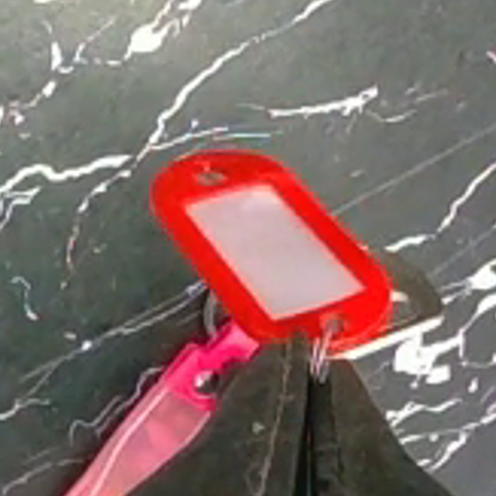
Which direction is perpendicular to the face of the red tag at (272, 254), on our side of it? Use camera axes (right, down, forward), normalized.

x=-0.07, y=-0.72, z=-0.69

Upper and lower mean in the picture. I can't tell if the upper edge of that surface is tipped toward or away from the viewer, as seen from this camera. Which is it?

Away from the viewer

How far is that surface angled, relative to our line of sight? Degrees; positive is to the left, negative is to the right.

5

